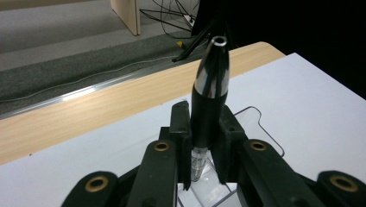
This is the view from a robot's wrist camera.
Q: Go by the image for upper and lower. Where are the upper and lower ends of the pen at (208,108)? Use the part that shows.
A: (220,36) and (195,181)
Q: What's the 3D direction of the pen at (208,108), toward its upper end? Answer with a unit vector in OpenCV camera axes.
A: (0.04, -0.75, -0.66)
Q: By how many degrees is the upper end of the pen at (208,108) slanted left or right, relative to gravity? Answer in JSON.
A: {"direction": "left", "degrees": 8}
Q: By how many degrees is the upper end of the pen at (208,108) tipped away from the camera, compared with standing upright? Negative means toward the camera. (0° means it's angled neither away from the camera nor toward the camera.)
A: 6
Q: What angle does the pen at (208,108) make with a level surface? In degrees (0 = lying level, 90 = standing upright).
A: 80°
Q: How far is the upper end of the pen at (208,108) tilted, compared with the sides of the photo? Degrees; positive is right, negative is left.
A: 10
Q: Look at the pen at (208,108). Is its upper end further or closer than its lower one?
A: Closer
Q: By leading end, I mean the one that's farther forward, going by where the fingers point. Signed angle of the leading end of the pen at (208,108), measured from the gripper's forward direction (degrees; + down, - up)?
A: 67
